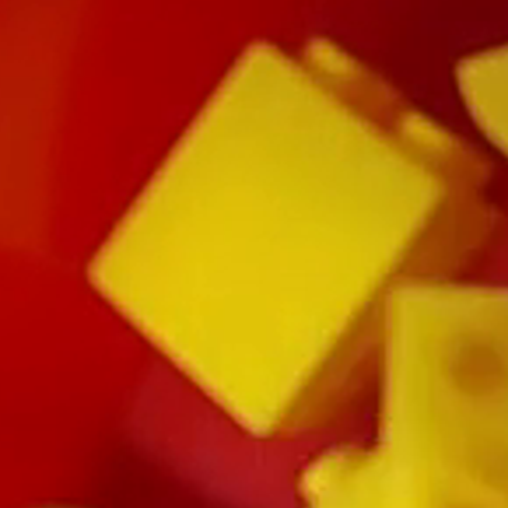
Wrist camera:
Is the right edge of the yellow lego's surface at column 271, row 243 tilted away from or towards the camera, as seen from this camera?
towards

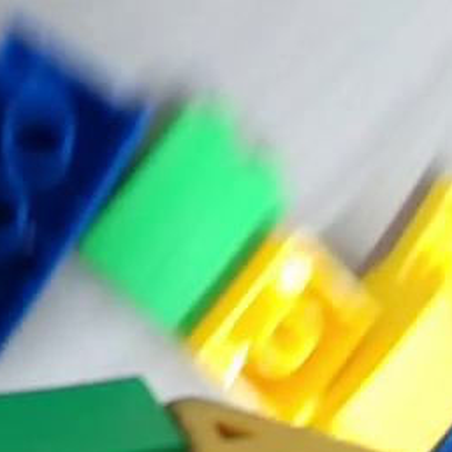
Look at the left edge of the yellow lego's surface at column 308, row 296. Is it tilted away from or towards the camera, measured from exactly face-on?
towards

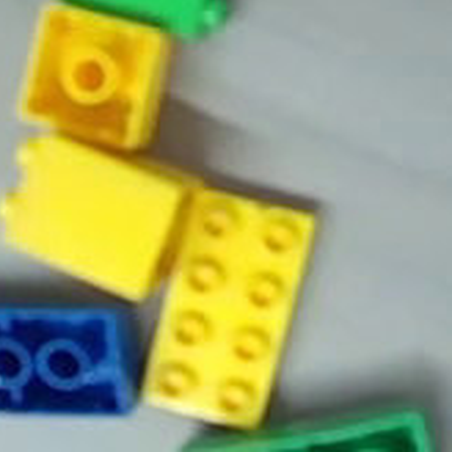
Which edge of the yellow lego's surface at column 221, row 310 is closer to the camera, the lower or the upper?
upper

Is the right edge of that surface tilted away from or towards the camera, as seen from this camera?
towards

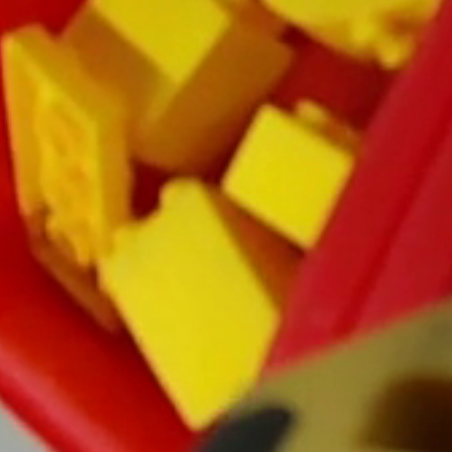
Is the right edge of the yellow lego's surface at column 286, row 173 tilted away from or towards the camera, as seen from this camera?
towards

